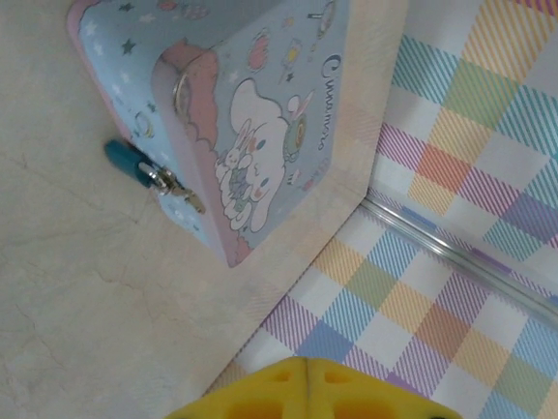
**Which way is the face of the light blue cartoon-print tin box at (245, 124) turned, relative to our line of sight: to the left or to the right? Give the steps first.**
Normal (right, down, forward): (0.76, 0.52, -0.39)
Result: To the right

